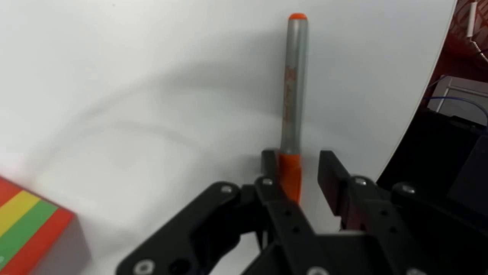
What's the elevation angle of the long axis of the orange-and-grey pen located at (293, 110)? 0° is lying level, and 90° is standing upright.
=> 2 degrees
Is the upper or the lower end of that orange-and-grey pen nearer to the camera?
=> upper
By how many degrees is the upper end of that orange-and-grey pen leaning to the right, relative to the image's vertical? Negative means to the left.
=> 3
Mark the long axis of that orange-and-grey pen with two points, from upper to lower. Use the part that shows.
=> (298, 13) and (288, 201)
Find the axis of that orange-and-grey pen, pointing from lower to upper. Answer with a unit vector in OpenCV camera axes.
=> x=0.00, y=-0.96, z=-0.30
